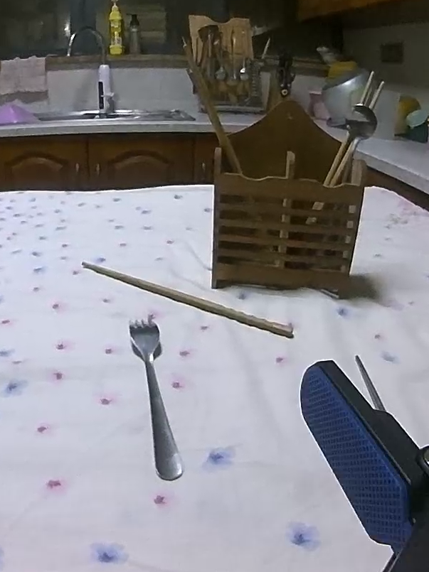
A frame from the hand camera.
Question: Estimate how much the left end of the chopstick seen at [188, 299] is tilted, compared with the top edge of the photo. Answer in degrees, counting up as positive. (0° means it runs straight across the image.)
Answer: 18

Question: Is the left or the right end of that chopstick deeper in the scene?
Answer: Left.

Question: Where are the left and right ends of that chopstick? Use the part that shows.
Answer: [82, 263] and [294, 334]

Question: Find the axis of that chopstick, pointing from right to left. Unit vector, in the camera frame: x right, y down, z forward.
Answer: (-0.88, -0.27, 0.39)

